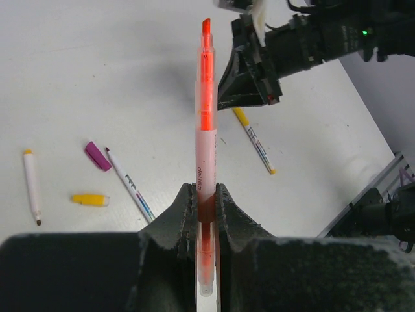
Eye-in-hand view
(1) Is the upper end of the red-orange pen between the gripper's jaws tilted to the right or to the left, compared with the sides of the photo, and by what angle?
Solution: 0°
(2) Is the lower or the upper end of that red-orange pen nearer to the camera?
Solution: The upper end
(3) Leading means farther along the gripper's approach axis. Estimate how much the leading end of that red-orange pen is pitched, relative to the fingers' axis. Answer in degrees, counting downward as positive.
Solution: -54
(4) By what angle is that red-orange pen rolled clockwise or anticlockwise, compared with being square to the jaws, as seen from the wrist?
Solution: 0°
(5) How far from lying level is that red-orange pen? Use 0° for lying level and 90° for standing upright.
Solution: 29°
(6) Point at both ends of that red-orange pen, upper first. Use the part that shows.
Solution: (206, 19) and (205, 296)
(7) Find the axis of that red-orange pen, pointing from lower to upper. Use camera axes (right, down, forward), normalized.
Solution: [0.00, -0.97, -0.24]
